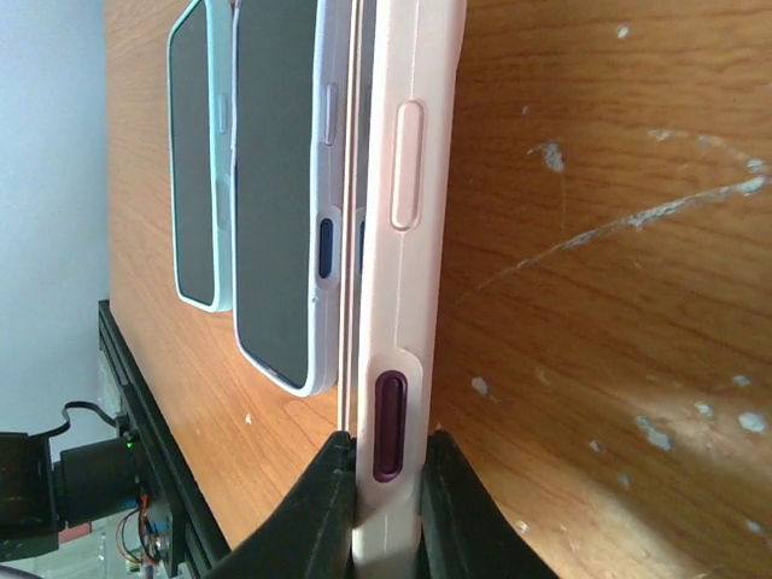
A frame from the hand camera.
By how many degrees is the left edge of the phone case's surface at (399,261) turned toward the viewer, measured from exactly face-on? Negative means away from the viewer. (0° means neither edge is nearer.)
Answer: 6
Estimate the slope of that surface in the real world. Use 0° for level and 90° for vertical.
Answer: 55 degrees
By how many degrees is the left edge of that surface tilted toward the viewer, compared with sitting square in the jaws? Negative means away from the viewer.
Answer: 5
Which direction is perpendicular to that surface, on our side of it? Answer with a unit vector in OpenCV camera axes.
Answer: [0.07, 0.15, -0.99]
